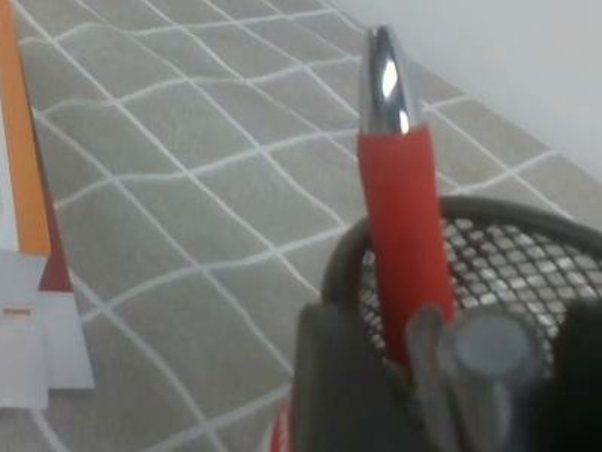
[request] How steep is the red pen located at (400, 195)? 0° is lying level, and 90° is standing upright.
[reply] 40°
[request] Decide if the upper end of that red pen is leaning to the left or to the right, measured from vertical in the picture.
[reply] Left
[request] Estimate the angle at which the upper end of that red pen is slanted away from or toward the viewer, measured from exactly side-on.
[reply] Away by 7°
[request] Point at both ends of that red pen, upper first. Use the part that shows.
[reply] (376, 27) and (425, 365)
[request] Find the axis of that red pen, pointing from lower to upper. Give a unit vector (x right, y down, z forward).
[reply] x=-0.12, y=-0.99, z=0.10
